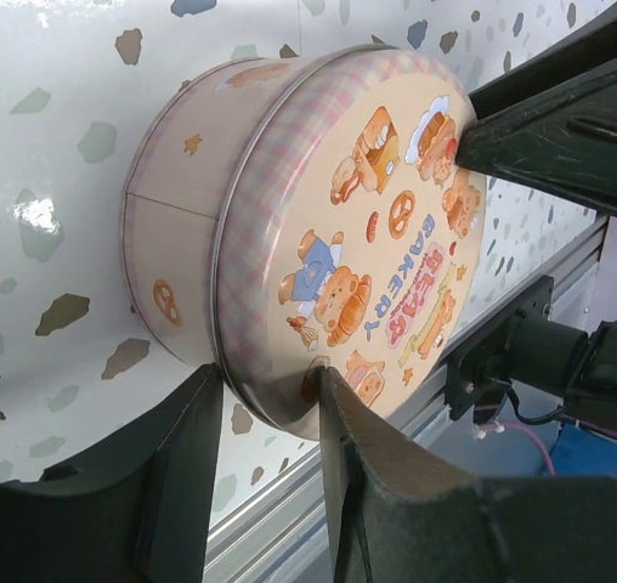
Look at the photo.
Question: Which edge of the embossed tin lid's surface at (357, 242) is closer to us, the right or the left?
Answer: the left edge

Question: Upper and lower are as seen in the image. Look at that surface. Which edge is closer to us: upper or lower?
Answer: the upper edge

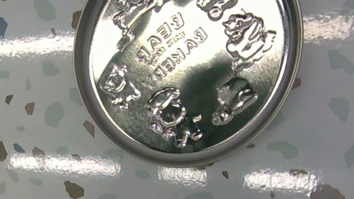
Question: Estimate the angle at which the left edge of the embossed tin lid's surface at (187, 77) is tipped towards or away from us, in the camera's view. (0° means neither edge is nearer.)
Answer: 6° away from us

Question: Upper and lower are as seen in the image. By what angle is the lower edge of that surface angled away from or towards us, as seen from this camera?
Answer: 1° away from us

